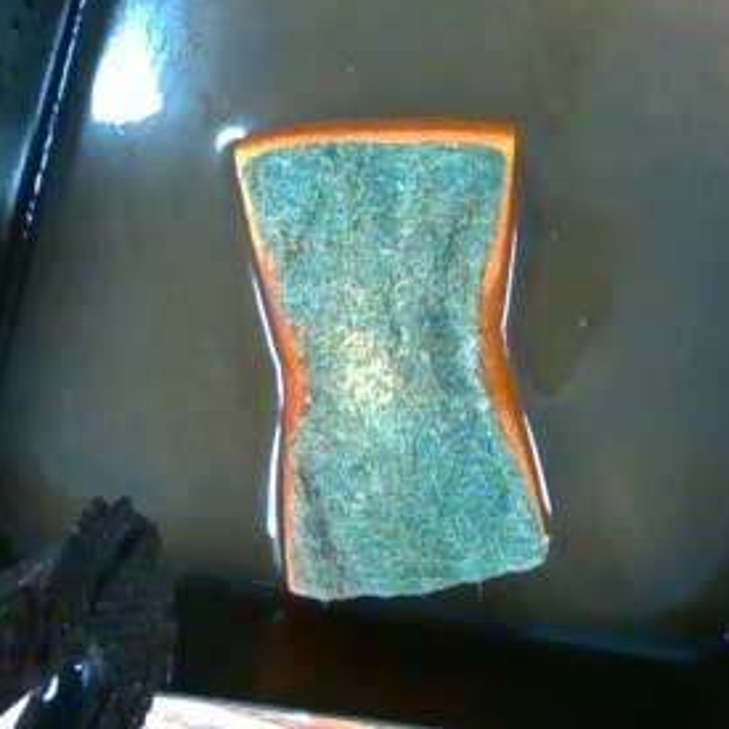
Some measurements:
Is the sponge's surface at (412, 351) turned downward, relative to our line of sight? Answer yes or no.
yes
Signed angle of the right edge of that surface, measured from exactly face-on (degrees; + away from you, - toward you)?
-1
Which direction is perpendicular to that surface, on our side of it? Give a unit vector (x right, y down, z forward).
x=-0.07, y=0.30, z=-0.95
